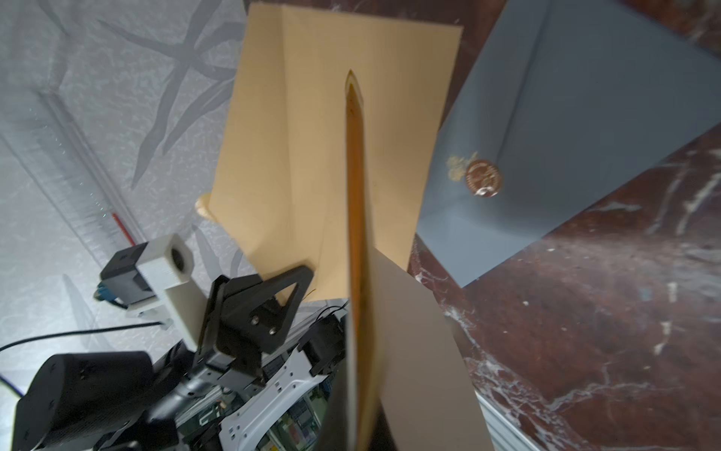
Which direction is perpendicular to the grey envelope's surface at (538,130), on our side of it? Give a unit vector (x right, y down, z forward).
[-0.78, 0.43, -0.45]
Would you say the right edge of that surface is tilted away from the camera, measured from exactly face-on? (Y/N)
N
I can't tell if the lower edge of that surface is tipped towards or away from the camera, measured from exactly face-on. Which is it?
away from the camera
